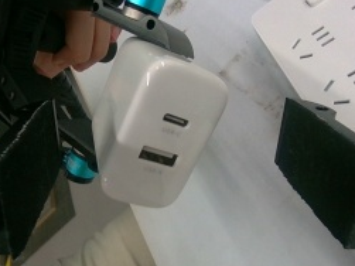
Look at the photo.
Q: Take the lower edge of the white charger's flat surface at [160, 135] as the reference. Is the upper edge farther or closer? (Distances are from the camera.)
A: Closer.
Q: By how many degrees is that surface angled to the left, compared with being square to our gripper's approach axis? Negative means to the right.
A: -2
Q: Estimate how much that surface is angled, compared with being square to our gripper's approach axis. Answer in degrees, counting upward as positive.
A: -5
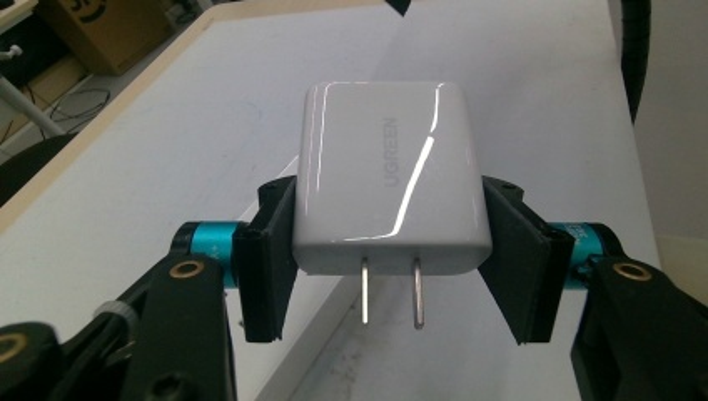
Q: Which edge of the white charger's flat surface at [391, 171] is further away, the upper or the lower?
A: Upper.
